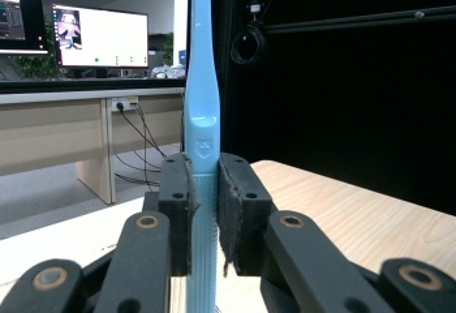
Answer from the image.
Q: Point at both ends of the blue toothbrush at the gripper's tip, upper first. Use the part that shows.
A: (200,0) and (207,312)
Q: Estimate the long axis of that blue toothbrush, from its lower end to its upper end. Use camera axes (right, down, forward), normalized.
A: (-0.01, -0.99, -0.14)
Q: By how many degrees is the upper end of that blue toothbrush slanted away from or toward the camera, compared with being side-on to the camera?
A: 10° toward the camera
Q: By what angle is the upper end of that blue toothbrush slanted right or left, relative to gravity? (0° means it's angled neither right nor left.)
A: 5° left
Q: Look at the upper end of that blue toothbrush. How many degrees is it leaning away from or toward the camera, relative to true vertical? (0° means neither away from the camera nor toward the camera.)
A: 10° away from the camera
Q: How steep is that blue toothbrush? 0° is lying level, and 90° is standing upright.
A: 79°
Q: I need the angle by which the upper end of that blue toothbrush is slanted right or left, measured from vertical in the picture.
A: 1° left
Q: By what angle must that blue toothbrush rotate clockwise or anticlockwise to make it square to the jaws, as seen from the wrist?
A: turn it 2° clockwise
